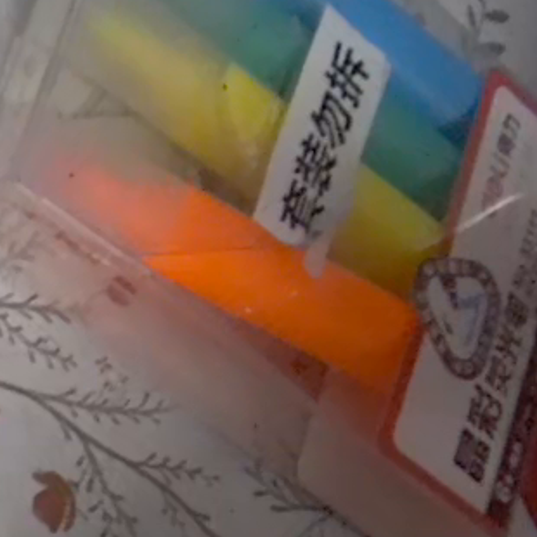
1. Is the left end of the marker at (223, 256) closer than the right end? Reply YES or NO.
YES
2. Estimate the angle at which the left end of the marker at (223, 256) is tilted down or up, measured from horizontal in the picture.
29° up
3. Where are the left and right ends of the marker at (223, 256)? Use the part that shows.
(48, 157) and (414, 364)
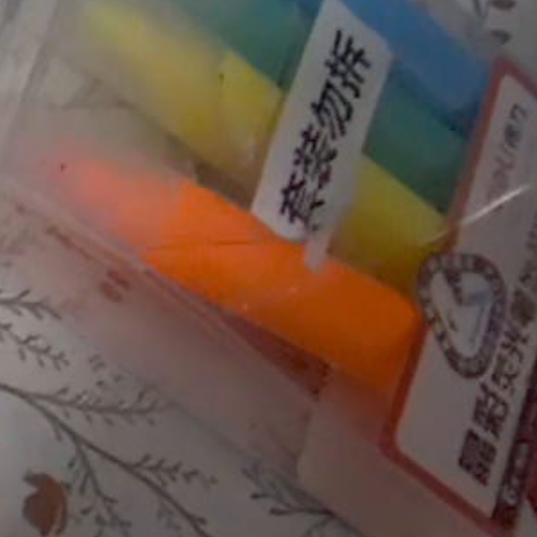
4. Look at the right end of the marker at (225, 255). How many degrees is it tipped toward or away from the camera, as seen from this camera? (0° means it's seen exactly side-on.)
41° away
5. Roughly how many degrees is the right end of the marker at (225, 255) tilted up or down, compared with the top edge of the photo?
29° down
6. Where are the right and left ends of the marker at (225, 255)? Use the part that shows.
(419, 363) and (46, 156)
